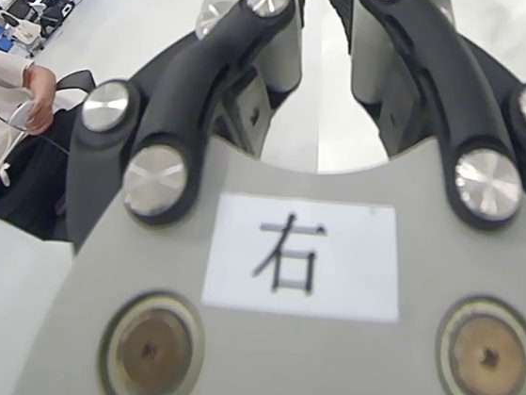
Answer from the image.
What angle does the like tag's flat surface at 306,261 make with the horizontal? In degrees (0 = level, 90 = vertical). 49°
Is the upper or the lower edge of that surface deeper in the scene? the upper edge
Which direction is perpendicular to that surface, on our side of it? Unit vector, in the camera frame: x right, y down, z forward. (-0.05, -0.30, -0.95)
